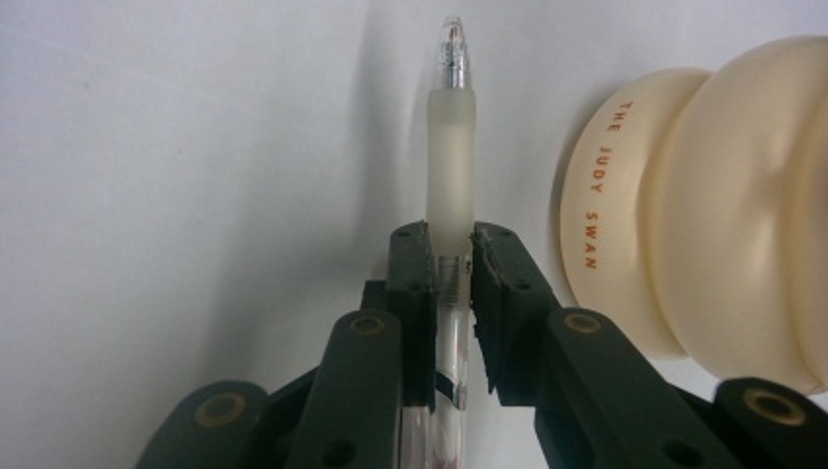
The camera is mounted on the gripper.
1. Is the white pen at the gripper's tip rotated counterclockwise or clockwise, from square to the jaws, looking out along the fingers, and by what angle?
1° counterclockwise
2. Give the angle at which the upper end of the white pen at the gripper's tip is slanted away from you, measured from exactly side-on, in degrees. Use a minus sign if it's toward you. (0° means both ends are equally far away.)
-11
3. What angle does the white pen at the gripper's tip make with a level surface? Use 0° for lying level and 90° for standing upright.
3°
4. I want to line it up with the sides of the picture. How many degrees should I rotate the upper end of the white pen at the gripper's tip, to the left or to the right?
0°
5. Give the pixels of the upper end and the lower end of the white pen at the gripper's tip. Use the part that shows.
(453, 18) and (451, 468)
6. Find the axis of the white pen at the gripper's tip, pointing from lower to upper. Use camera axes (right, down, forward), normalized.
(-0.01, -0.99, -0.13)
